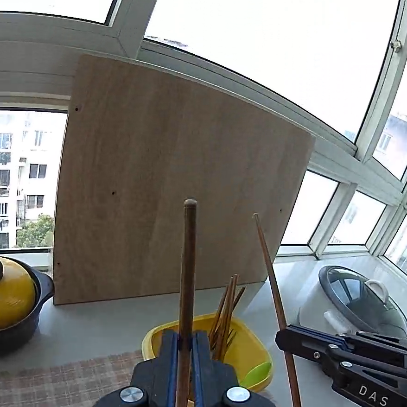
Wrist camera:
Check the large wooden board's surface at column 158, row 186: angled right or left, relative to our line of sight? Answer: right
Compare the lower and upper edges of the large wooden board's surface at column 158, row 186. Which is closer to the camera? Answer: upper
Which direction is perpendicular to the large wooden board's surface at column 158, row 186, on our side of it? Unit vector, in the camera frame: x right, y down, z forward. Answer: (0.55, 0.33, -0.76)
